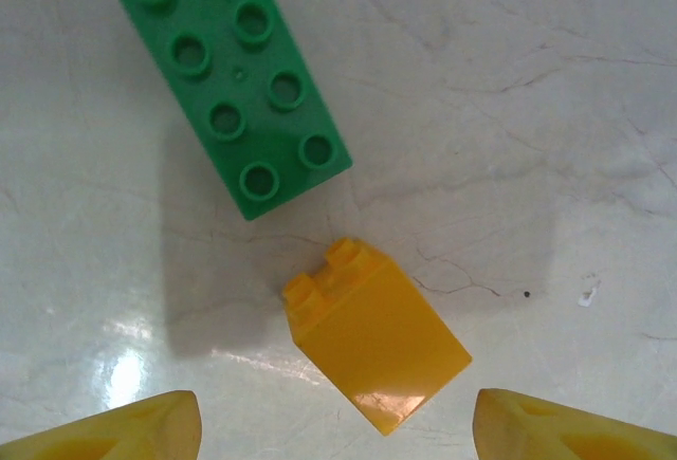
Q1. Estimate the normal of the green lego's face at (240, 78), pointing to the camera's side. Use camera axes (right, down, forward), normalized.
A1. x=0.23, y=0.12, z=-0.97

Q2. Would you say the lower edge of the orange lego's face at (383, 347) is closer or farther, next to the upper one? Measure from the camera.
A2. Farther.

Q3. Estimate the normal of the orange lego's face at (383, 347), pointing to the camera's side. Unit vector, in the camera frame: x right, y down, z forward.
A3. x=0.19, y=0.11, z=-0.98

